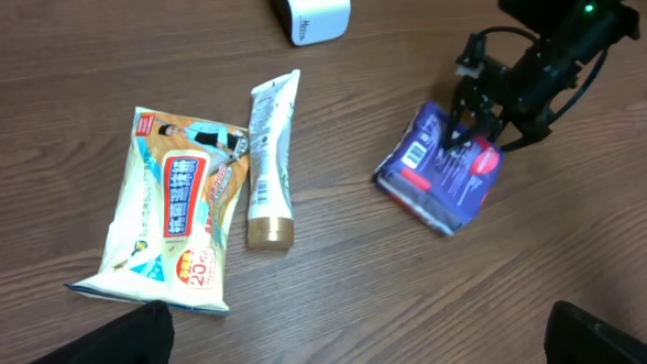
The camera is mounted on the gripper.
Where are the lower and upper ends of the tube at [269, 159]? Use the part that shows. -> [269, 249] and [270, 66]
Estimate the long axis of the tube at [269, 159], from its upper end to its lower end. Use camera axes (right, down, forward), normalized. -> (0.05, 0.91, -0.41)
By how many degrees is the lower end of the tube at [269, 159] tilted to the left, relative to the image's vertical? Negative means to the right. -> 1
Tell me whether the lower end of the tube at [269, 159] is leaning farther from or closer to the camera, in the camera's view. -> closer
